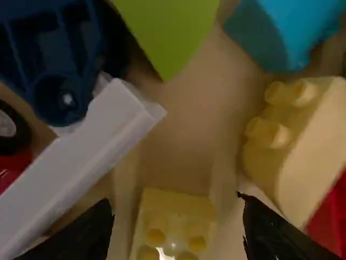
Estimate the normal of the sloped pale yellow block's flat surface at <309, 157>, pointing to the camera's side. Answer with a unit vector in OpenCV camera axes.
(0.00, 0.19, -0.98)
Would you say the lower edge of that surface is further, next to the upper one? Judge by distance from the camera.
yes
